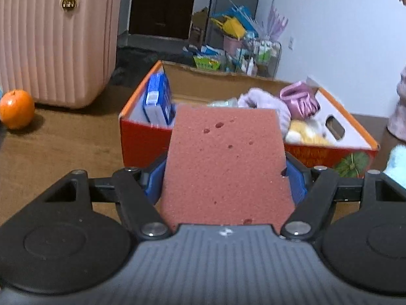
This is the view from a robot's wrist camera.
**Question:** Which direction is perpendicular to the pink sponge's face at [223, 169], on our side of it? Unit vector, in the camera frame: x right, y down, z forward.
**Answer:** x=0.00, y=-0.58, z=-0.81

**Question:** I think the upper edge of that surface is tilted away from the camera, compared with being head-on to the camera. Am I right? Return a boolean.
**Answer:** true

